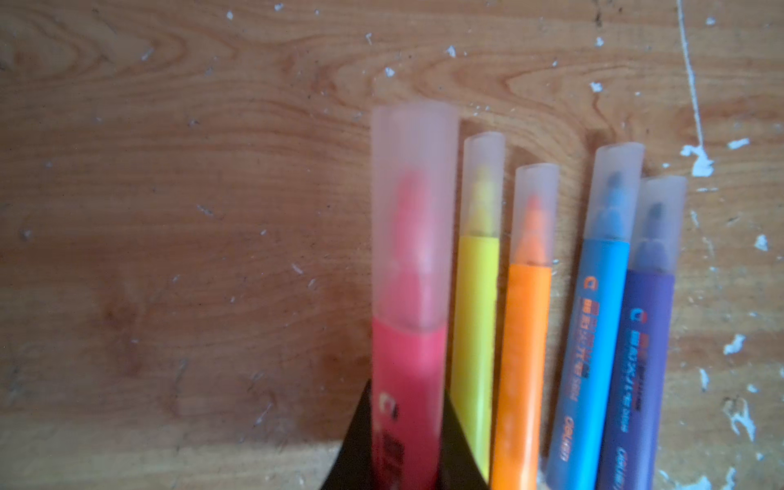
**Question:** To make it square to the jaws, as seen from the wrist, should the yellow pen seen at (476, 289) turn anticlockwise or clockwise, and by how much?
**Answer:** turn it anticlockwise by 4 degrees

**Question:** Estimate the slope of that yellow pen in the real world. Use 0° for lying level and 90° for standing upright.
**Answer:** 2 degrees

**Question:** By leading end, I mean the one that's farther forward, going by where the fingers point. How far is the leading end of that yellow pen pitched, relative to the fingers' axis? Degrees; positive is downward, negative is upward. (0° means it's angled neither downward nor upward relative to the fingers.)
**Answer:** -60

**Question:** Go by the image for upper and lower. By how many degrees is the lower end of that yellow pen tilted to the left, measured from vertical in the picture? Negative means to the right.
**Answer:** 2

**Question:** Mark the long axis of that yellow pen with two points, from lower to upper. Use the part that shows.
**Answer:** (468, 476) and (483, 132)

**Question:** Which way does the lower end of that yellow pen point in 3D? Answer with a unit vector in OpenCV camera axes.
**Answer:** x=-0.06, y=1.00, z=-0.02

